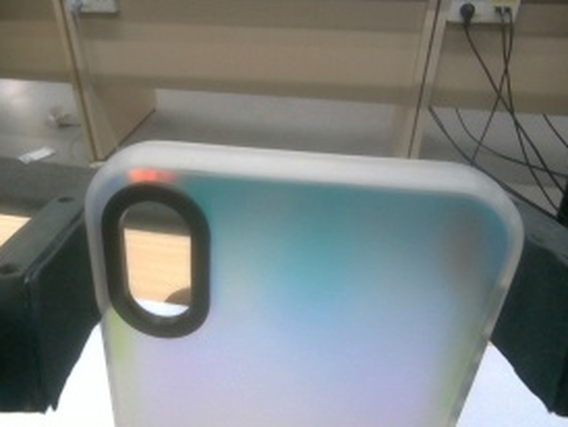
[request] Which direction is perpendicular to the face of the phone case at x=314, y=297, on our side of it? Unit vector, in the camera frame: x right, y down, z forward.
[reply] (0.02, 0.45, -0.89)
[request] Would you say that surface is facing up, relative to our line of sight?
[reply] no
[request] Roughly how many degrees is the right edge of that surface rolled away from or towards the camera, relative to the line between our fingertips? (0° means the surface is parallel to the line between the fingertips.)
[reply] towards by 4°
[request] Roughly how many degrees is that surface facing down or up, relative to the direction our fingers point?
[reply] down by 5°
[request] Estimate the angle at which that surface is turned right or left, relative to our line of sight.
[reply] right by 5°
